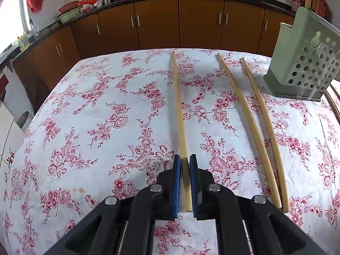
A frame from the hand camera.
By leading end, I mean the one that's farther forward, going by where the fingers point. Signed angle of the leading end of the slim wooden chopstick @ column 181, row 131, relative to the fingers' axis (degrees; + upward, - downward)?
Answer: 36
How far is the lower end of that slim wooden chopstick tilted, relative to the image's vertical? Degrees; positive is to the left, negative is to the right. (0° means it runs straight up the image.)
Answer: -6
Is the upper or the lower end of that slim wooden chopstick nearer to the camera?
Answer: The lower end.
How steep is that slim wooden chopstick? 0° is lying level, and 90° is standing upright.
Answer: 0 degrees.
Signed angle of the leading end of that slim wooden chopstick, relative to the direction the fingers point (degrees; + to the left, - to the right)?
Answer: 7
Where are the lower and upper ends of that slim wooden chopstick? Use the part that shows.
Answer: column 189, row 211 and column 173, row 50
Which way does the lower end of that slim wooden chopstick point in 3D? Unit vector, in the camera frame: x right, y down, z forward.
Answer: [0.03, 0.80, -0.60]
